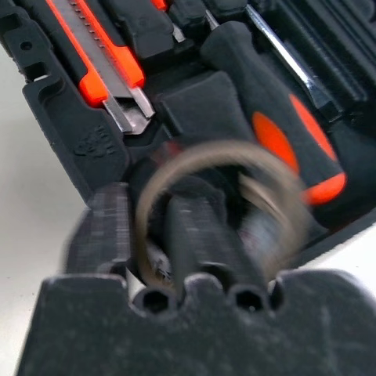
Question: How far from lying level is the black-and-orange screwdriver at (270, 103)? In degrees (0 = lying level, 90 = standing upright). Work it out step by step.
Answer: Ends: upper (203, 14); lower (338, 196)
Axis, lower to upper (right, down, forward): x=-0.49, y=-0.85, z=0.18
Up: x=0.21, y=-0.28, z=-0.94
Result: 2°

